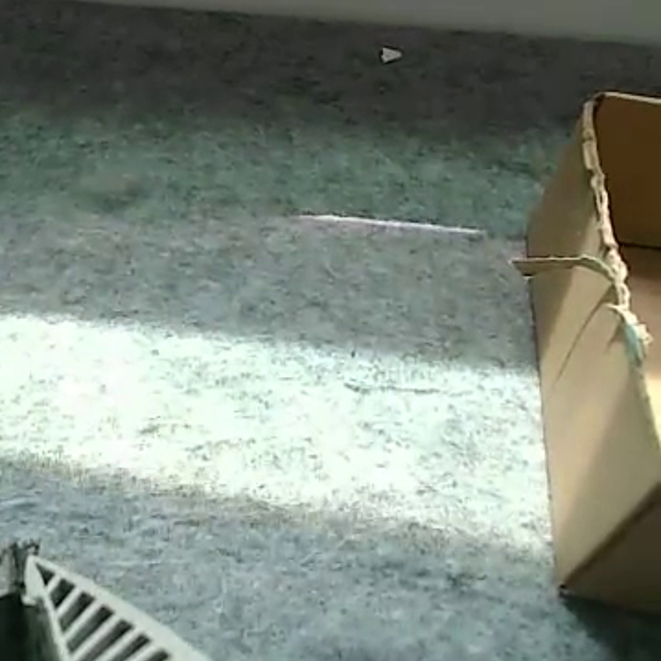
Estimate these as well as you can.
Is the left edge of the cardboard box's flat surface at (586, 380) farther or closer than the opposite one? farther
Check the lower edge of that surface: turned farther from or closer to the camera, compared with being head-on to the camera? closer to the camera
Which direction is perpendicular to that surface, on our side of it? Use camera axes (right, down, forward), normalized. x=-0.98, y=-0.16, z=-0.07
